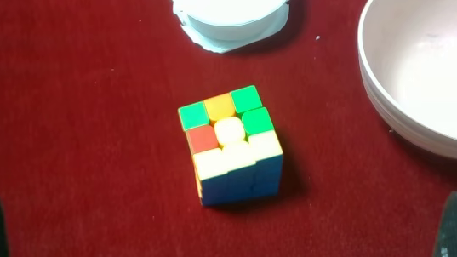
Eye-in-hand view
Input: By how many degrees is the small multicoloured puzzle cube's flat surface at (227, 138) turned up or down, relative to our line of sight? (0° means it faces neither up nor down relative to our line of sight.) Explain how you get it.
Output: Normal (right, down, forward): [-0.04, -0.46, -0.89]
Result: 26° up
